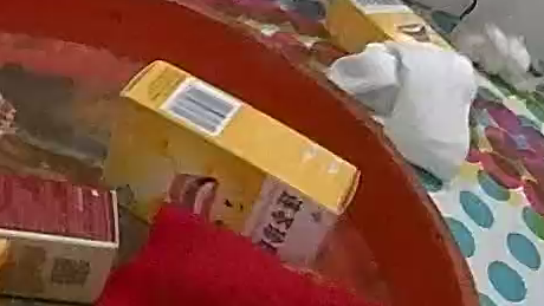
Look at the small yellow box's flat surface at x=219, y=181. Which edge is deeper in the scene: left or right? left
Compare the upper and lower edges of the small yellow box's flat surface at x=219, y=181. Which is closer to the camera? upper
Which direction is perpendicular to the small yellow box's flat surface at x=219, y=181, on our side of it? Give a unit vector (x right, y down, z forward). [-0.32, 0.48, -0.82]
